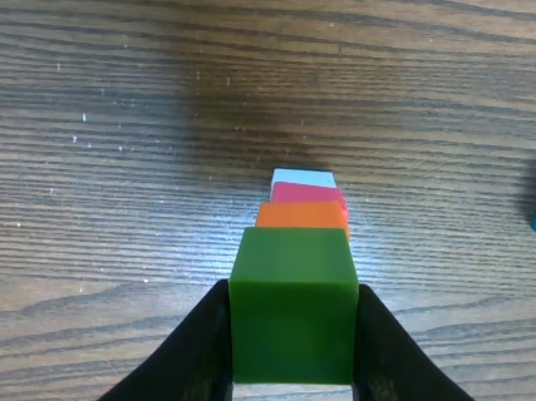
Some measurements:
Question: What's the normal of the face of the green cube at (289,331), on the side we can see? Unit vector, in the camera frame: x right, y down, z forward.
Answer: x=-0.08, y=0.17, z=-0.98

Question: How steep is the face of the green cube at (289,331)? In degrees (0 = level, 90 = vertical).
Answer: 7°.

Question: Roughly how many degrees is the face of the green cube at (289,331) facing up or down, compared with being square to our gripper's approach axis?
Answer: Up by 27°.

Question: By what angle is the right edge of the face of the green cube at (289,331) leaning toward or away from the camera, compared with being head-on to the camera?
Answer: Toward by 2°.

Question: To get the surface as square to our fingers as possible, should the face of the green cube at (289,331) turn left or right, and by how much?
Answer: Turn it left by 4°.

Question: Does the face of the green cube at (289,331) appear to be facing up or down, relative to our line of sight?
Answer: Down.

